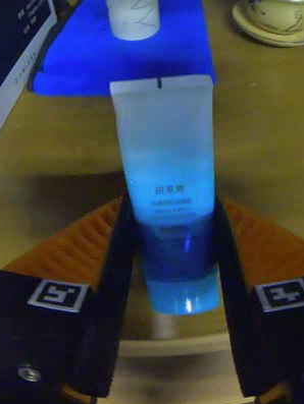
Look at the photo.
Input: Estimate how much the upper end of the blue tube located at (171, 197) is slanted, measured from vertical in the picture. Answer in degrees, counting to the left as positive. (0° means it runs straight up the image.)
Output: 6
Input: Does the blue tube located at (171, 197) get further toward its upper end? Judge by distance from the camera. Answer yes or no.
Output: No
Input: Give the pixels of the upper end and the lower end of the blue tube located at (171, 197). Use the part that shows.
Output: (159, 77) and (185, 313)
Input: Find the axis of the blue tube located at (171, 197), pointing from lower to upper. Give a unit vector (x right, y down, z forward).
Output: x=-0.09, y=-0.88, z=-0.46
